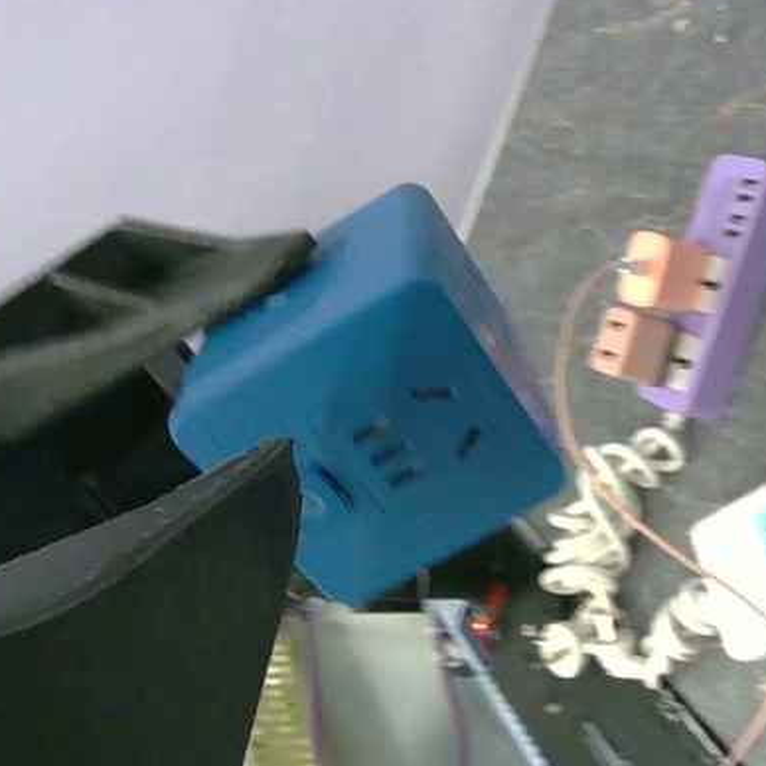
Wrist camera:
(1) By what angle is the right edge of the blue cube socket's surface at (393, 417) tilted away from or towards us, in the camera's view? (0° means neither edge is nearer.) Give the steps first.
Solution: Normal (right, down, forward): (0.02, 0.46, -0.89)
Result: Away by 2 degrees.
